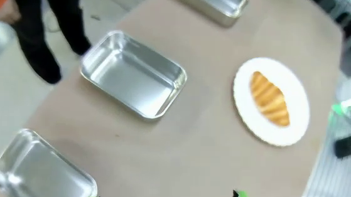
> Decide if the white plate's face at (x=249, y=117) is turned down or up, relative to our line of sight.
Up
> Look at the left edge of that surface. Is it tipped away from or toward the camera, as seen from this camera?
Toward the camera
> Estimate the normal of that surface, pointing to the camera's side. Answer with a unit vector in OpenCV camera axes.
[0.21, -0.38, -0.90]
